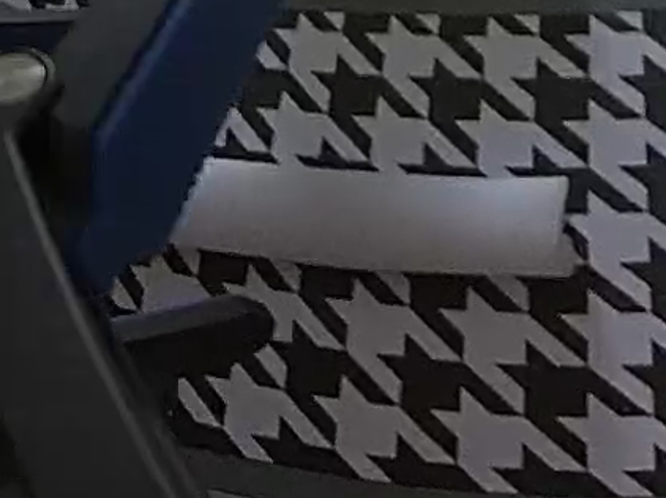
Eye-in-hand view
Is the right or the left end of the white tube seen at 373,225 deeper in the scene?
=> The left end
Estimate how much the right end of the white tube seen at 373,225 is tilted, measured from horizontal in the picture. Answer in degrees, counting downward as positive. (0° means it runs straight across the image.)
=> 6
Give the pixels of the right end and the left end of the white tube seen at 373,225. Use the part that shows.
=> 576,235 and 172,196
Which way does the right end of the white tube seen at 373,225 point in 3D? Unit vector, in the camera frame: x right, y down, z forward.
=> (0.93, 0.08, -0.36)
